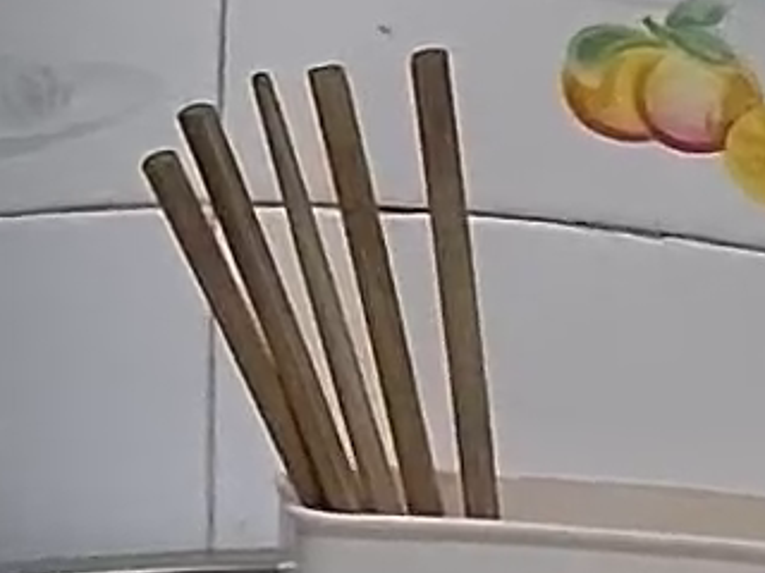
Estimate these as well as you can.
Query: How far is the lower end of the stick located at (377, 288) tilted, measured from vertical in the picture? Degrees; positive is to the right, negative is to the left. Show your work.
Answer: Ends: lower (427, 516); upper (324, 64)
Result: 13
